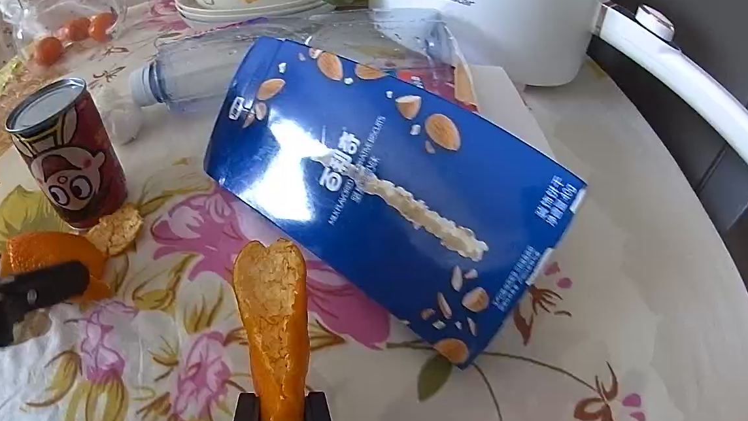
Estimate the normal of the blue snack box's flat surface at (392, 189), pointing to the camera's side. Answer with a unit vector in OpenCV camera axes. x=-0.45, y=0.00, z=-0.89
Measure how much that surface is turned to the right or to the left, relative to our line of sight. 24 deg to the left
